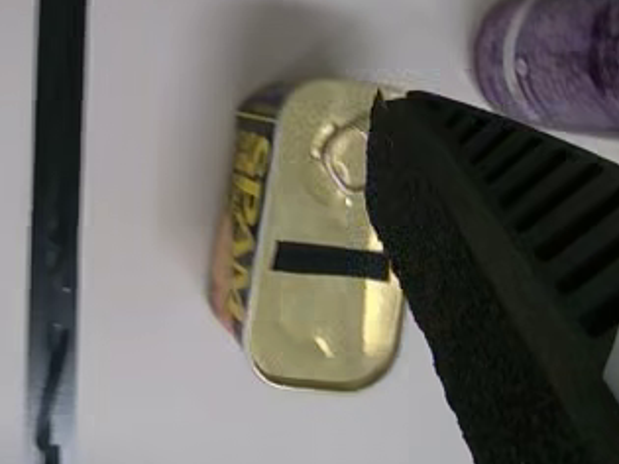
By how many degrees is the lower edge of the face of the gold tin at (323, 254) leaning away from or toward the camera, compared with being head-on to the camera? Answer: Away from the camera by 13°
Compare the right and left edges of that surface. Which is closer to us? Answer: The left edge
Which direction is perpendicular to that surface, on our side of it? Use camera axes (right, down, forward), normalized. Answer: x=0.37, y=0.18, z=-0.91
